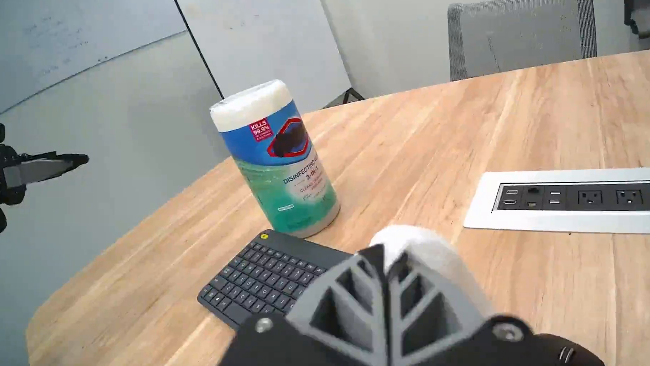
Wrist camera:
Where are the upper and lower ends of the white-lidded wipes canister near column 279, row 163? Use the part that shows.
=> column 246, row 89 and column 312, row 234
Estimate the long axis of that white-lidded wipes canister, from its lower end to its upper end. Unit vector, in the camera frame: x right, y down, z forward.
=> [-0.35, -0.85, -0.40]
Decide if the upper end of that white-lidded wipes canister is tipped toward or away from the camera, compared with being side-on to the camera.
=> toward
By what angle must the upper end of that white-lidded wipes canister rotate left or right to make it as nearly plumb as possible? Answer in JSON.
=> {"turn": "left", "degrees": 2}
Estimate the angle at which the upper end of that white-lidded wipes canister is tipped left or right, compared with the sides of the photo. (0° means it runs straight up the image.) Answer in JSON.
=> {"direction": "left", "degrees": 24}
